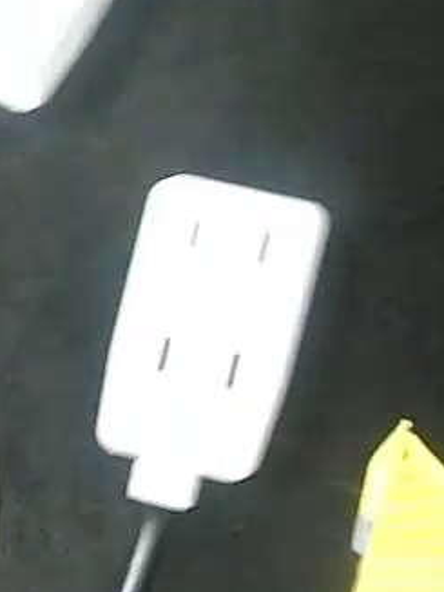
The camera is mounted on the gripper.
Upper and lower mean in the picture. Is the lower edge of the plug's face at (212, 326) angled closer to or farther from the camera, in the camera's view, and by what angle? Closer by 4°.
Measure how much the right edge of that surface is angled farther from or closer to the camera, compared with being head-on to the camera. Farther by 3°.
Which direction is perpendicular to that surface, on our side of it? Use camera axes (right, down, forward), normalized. [0.06, -0.10, -0.99]
